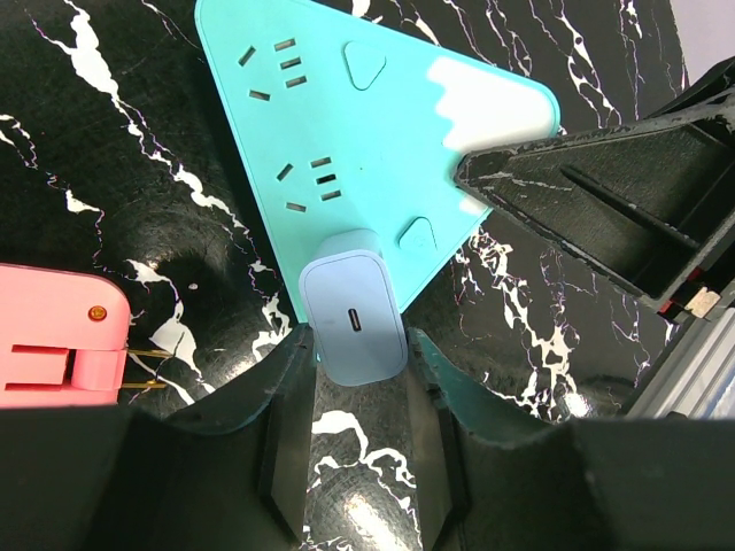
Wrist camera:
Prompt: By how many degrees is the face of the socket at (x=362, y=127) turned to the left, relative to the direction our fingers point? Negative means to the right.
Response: 3

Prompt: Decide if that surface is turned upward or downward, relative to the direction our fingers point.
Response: Up

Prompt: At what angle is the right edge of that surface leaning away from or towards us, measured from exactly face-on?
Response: Towards by 3°

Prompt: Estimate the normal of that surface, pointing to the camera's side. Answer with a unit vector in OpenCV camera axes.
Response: [-0.04, 0.25, -0.97]

